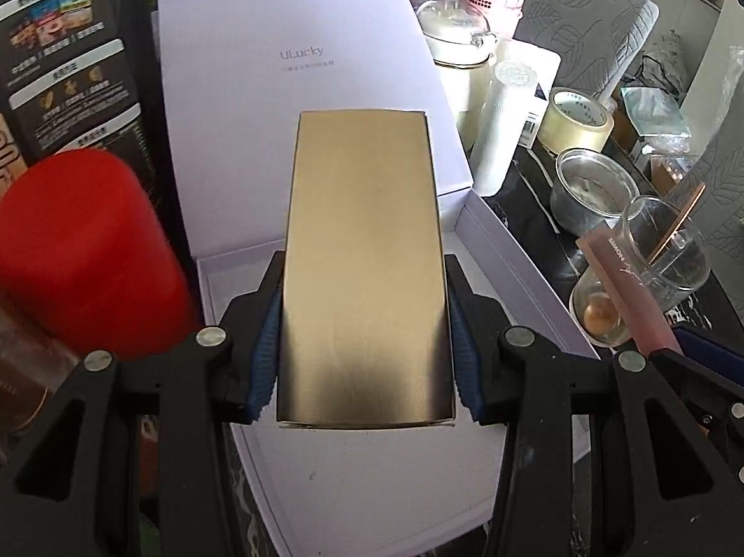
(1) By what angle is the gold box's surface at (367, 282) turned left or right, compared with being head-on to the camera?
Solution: right by 3 degrees
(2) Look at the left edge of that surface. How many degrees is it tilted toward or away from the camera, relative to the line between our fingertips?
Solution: toward by 1 degree
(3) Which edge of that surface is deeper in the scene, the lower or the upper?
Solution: upper
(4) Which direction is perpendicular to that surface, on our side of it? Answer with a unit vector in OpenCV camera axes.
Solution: (0.06, -0.27, -0.96)
